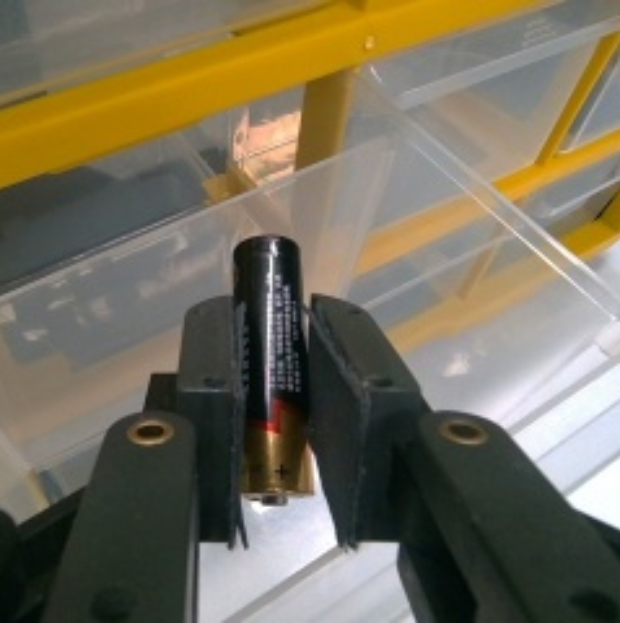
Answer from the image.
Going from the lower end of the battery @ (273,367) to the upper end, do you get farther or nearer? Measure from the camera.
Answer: Farther.
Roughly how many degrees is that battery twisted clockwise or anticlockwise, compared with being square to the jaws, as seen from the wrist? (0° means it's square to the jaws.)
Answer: 0 deg.
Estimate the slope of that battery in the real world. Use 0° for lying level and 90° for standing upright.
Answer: 14 deg.
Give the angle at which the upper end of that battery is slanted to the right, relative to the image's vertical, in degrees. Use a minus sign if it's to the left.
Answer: -2
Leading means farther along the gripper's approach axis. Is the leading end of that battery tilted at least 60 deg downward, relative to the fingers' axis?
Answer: No.
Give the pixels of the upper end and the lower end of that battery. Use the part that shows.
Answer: (268,236) and (279,504)
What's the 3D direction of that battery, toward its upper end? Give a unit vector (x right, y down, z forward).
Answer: x=-0.06, y=-0.93, z=0.36
